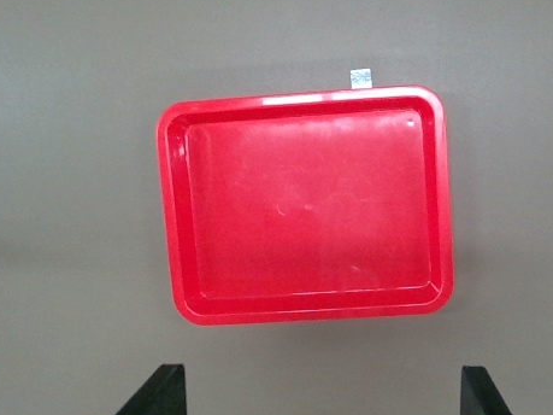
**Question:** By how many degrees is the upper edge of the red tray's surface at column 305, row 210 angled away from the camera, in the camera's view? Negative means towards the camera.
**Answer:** -7

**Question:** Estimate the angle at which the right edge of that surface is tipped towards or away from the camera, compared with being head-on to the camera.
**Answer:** Towards by 8°.

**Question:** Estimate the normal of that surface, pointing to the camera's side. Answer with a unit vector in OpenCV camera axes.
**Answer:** x=-0.19, y=0.11, z=-0.97

